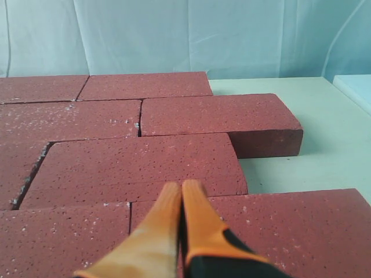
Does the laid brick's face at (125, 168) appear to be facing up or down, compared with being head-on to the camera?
up
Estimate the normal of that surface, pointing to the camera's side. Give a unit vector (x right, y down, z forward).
x=0.00, y=-0.81, z=-0.58
